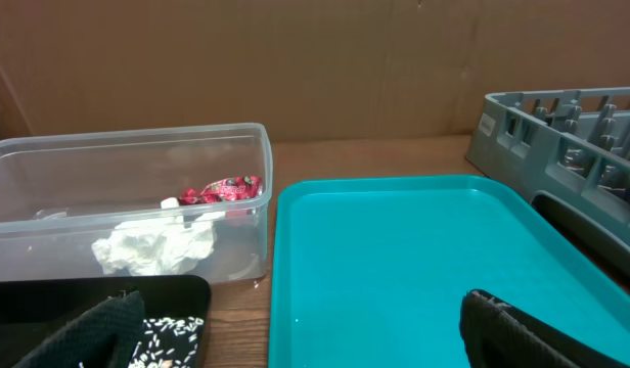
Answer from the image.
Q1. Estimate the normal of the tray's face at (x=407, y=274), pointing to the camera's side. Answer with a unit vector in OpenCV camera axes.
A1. [-0.01, -0.86, -0.51]

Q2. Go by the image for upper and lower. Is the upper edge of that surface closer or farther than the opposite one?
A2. Farther.

